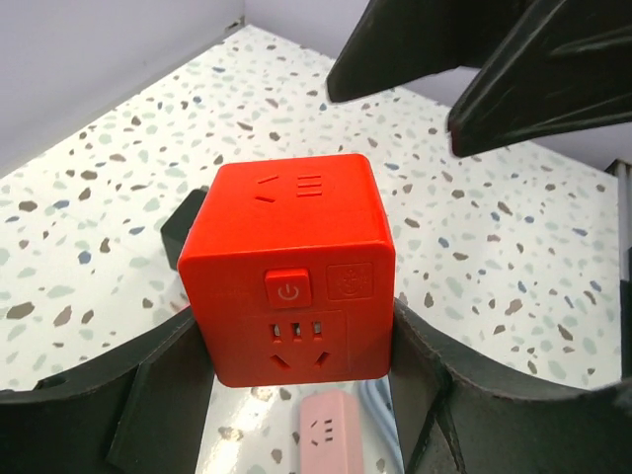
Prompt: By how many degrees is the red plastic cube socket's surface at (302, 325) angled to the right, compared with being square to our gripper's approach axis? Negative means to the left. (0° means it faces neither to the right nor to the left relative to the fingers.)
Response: 1

